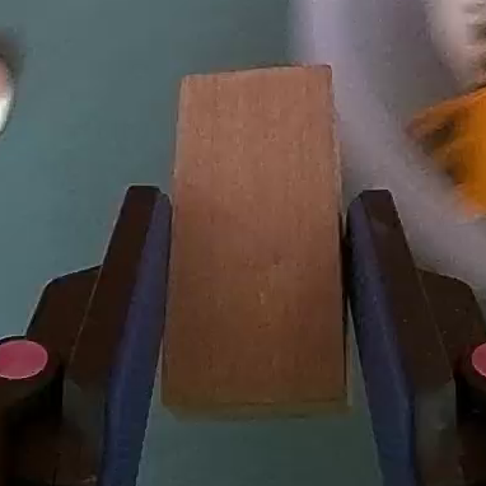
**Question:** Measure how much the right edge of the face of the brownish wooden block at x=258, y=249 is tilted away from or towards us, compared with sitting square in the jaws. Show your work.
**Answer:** Normal (right, down, forward): [-0.17, -0.38, -0.91]
Line between the fingertips: [1.00, 0.00, -0.01]
Result: towards us by 10°

